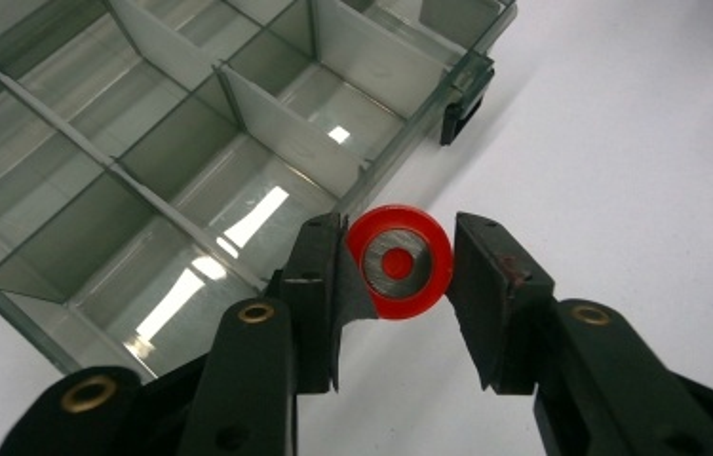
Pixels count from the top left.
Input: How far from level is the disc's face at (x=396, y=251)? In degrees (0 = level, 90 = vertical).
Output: 19°.
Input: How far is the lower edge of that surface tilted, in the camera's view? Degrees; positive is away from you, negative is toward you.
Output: 3
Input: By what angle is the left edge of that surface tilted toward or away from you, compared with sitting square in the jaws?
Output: 1° toward.
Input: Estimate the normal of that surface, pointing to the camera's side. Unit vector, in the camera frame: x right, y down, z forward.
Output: [0.02, 0.00, -1.00]
